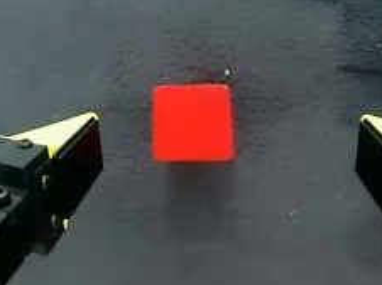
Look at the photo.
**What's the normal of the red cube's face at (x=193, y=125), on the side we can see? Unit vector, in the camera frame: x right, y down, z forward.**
[-0.12, -0.07, -0.99]

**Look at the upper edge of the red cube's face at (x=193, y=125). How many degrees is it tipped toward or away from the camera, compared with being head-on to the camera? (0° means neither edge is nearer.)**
7 degrees away

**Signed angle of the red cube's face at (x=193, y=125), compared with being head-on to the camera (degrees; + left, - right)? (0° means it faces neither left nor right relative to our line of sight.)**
7

